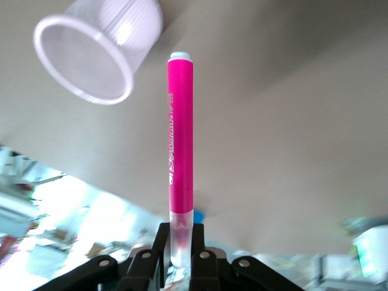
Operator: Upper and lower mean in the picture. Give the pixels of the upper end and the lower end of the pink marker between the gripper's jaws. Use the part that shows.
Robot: (179, 52) and (181, 268)
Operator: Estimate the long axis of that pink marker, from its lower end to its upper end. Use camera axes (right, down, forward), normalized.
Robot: (0.00, -0.98, -0.20)
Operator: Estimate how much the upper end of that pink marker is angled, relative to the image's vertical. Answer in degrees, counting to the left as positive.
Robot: 1
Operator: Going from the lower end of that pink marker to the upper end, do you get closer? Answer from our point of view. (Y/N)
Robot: Y
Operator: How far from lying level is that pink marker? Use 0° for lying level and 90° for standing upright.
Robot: 42 degrees
